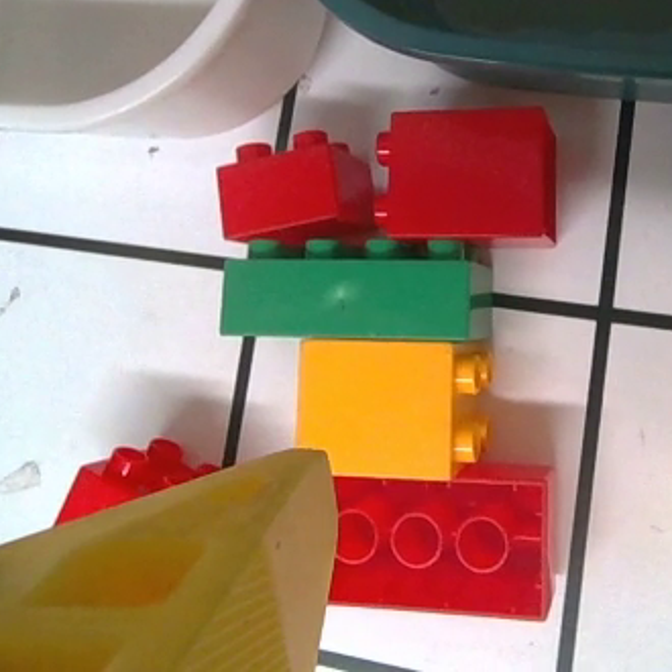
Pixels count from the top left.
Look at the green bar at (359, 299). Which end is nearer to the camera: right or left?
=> right
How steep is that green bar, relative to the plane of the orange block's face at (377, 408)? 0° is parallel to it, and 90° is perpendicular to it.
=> 0 degrees
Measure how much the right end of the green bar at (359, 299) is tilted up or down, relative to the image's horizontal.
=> down by 1 degree
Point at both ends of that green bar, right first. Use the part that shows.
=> (491, 301) and (221, 297)
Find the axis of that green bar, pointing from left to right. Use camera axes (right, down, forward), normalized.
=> (0.93, 0.04, -0.36)
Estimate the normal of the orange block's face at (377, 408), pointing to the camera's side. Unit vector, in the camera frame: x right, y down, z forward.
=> (-0.36, 0.02, -0.93)
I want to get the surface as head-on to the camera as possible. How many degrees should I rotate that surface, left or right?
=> turn it right by 18 degrees
